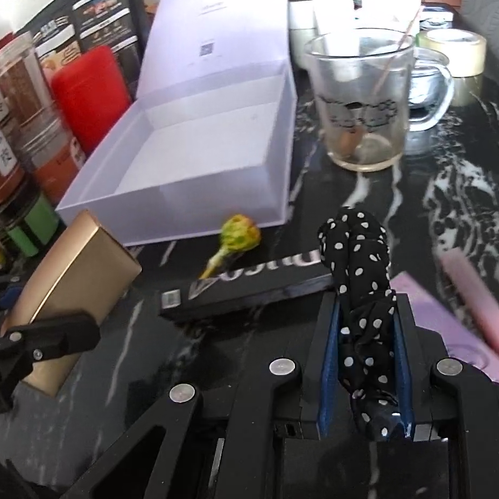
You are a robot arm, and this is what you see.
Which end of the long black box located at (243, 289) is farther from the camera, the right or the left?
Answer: Left.
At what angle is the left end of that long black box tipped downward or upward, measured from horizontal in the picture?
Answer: 16 degrees down.
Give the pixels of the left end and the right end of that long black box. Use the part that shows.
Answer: (159, 313) and (327, 264)
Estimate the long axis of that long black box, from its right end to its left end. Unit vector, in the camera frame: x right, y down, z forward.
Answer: [-0.93, 0.29, 0.22]
